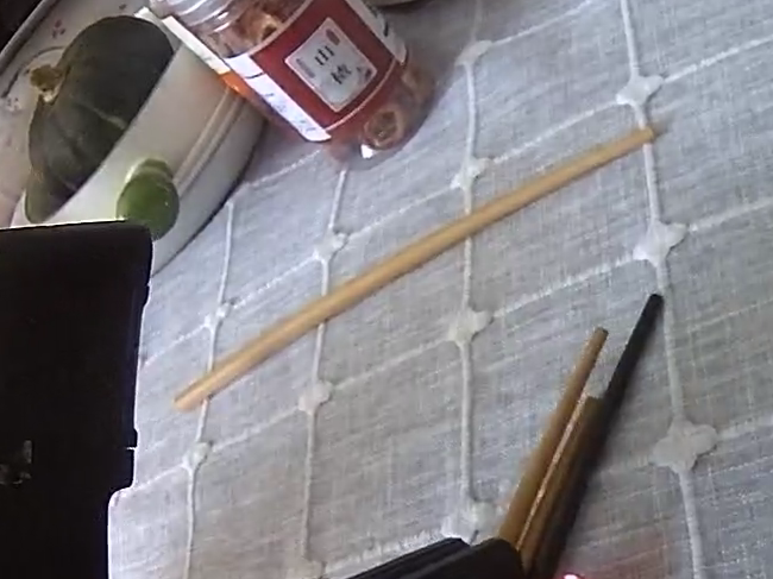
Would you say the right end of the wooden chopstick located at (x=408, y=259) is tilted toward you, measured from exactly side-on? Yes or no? Yes.
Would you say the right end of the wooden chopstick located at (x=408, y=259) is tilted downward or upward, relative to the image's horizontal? Up.
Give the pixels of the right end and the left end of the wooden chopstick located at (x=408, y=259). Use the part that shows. (x=654, y=131) and (x=175, y=406)
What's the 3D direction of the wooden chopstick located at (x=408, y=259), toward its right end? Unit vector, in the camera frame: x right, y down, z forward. [0.78, -0.42, -0.47]
